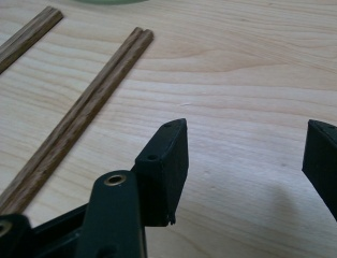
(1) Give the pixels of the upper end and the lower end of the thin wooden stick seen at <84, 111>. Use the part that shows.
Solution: <148, 29> and <3, 214>
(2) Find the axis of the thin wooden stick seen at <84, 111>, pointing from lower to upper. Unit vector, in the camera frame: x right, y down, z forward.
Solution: x=0.44, y=-0.82, z=0.37
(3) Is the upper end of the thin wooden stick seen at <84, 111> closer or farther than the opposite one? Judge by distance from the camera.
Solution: Farther
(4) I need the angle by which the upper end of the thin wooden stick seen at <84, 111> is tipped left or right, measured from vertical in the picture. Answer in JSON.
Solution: {"direction": "right", "degrees": 38}
